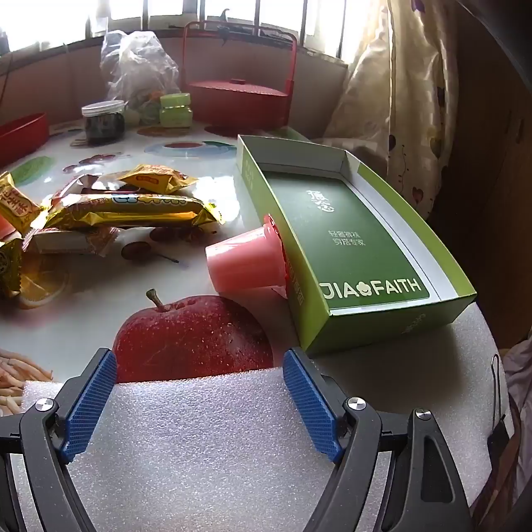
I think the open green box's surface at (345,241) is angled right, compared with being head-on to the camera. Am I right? yes
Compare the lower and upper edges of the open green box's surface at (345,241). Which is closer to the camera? lower
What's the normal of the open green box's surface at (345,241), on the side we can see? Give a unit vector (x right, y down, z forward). (0.18, -0.70, -0.69)
